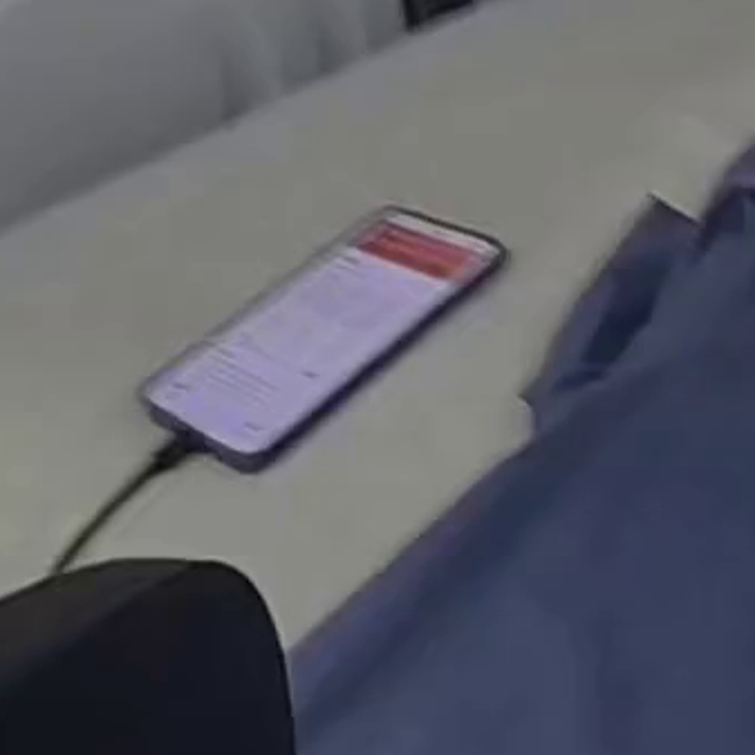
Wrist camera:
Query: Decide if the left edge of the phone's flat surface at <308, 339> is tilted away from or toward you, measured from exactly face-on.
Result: Away.
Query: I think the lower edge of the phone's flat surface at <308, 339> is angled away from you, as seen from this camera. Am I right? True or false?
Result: False.
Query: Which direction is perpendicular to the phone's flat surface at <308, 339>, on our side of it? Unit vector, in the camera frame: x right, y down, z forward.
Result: x=-0.25, y=-0.77, z=-0.58
